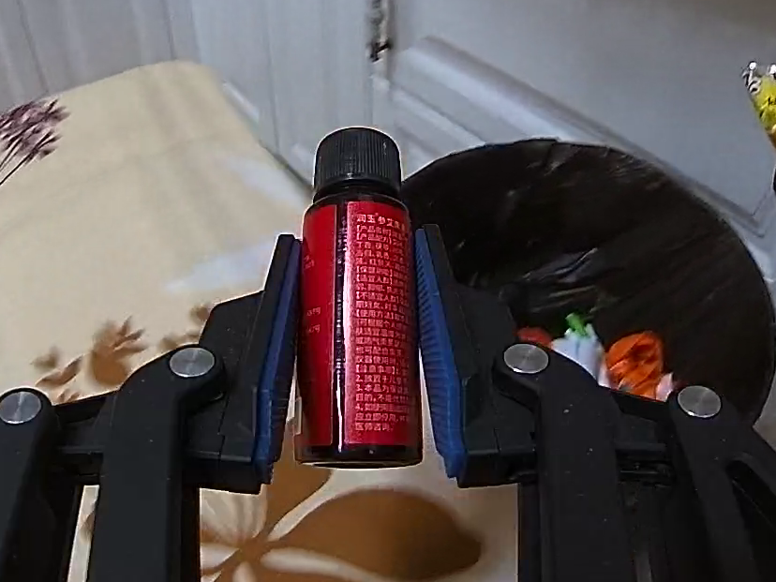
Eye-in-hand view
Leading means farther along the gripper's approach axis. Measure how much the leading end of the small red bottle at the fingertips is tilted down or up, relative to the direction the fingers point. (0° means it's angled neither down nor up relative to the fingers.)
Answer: 36 degrees up
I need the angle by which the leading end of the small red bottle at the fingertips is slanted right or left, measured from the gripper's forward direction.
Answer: 1 degree left
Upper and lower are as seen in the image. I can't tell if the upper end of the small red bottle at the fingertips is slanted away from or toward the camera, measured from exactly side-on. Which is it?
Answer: Away
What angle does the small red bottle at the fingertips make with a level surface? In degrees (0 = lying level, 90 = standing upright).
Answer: 16 degrees
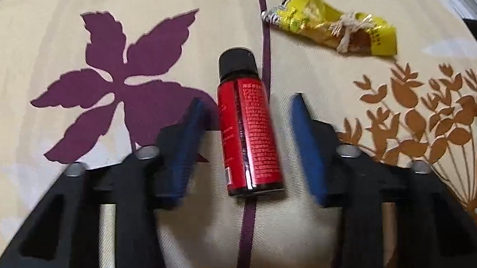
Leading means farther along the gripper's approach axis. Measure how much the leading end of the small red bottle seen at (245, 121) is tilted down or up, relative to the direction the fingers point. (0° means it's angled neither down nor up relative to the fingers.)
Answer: 33 degrees up
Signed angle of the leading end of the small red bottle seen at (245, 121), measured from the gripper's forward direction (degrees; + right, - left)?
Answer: -11
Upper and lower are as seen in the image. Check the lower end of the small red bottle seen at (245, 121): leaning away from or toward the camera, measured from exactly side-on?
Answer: Toward
